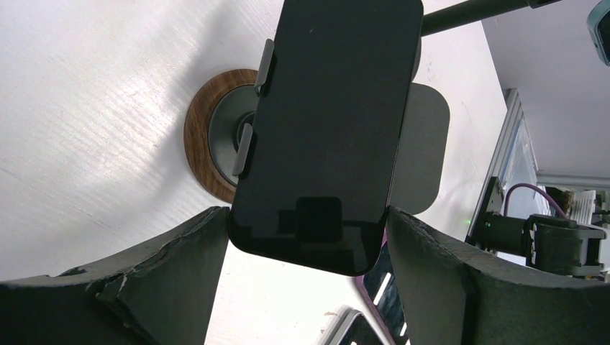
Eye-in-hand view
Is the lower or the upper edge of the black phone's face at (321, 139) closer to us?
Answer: lower
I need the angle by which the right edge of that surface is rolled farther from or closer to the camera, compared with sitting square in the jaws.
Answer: closer by 1 deg
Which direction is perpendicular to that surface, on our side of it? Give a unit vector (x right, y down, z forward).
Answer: x=-0.04, y=-0.14, z=-0.99
